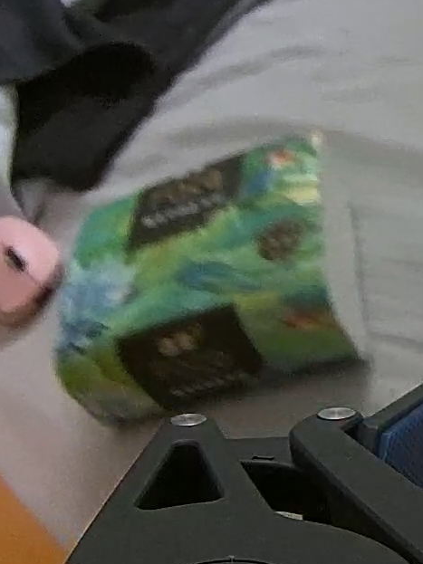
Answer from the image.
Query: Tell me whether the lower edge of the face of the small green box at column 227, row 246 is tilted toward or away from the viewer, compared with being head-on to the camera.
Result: Toward
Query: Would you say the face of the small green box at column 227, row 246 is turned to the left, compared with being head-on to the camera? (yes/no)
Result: Yes
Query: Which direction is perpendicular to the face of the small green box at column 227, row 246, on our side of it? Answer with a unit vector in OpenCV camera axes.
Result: [-0.45, -0.61, -0.65]
